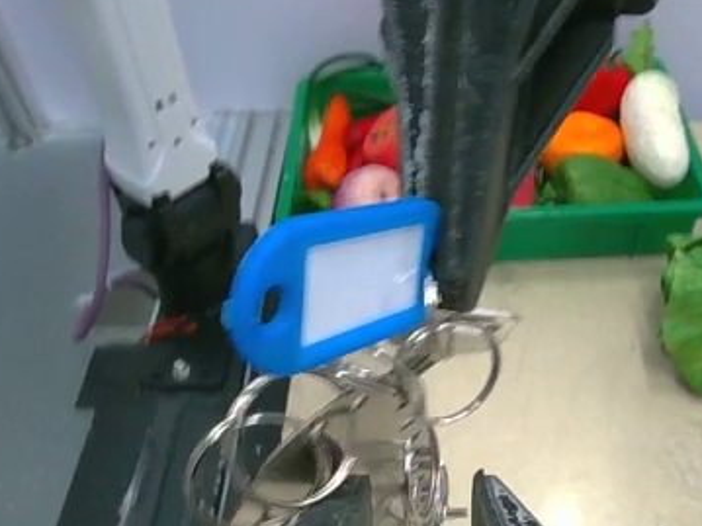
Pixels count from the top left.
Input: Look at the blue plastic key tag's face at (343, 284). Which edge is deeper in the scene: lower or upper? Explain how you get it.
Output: Normal (right, down, forward): [0.78, 0.18, -0.60]
Result: the lower edge
